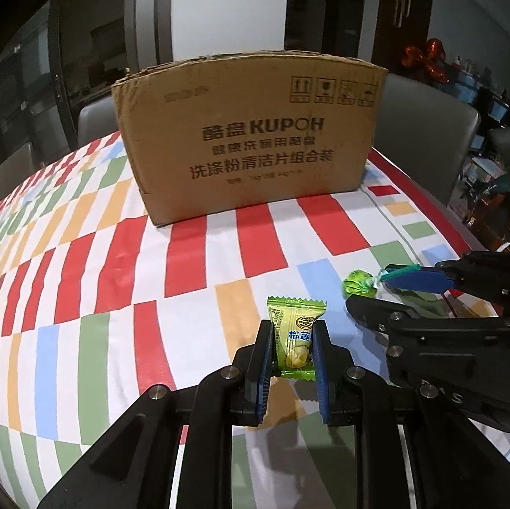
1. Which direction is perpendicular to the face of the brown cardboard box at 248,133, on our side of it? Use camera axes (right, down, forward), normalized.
[0.23, 0.75, -0.62]
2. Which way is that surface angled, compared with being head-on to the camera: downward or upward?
downward
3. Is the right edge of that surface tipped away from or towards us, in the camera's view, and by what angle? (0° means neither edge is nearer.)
away from us by 11 degrees
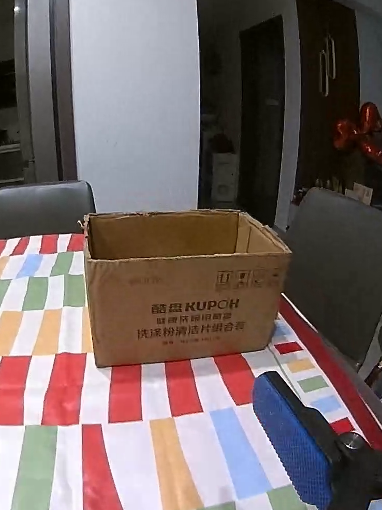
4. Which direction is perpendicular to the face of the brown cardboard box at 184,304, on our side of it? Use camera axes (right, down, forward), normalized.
[0.26, 0.45, -0.85]
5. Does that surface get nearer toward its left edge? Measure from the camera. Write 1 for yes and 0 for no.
1
